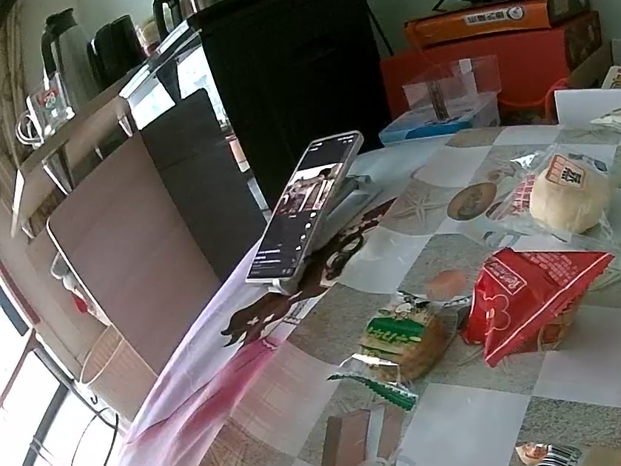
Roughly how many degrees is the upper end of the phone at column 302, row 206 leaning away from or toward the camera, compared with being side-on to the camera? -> away from the camera by 25°
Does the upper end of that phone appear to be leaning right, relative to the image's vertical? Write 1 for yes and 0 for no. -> 1
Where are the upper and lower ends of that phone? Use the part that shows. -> column 347, row 125 and column 266, row 291
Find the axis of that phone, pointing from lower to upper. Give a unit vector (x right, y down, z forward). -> (0.38, -0.85, 0.37)
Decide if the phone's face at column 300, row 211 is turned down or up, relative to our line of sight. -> up
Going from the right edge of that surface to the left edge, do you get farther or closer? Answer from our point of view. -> farther
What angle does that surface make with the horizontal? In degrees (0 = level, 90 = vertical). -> 20°
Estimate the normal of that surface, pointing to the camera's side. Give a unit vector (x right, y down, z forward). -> (-0.62, -0.53, -0.58)
